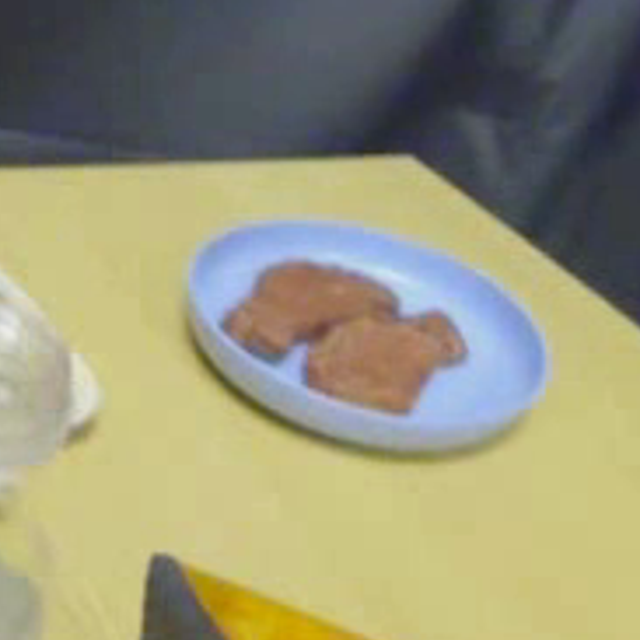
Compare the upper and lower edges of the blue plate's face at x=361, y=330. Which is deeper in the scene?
Upper
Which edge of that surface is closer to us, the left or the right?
Left
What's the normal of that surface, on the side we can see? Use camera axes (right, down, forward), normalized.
x=0.28, y=-0.81, z=-0.51
